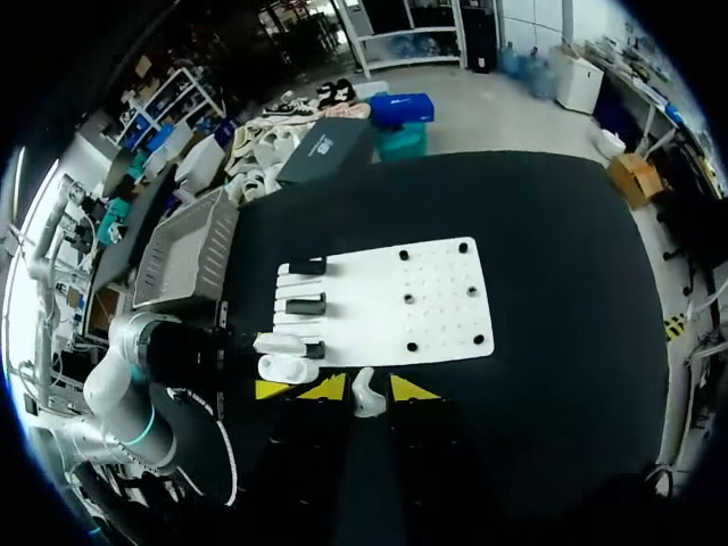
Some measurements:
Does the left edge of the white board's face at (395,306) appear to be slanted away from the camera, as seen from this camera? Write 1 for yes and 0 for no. 1
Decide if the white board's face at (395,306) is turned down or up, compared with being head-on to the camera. up
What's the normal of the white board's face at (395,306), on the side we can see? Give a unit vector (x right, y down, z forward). (-0.27, -0.37, -0.89)
